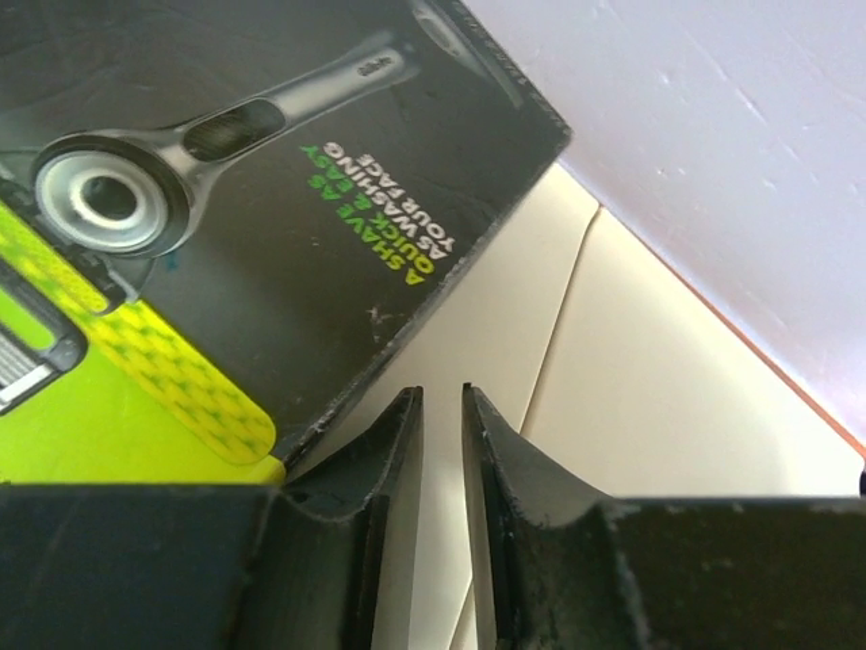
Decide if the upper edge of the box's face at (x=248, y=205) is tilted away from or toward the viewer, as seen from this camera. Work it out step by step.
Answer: Normal (right, down, forward): (0.50, -0.38, -0.78)
Result: away
